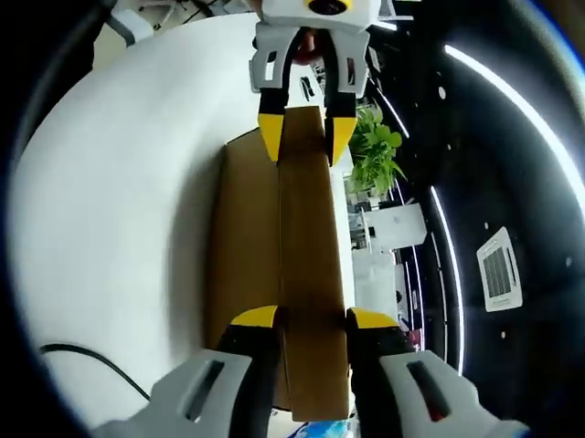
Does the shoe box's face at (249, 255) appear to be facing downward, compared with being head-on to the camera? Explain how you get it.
Normal (right, down, forward): (-0.52, -0.36, -0.78)
Result: No.
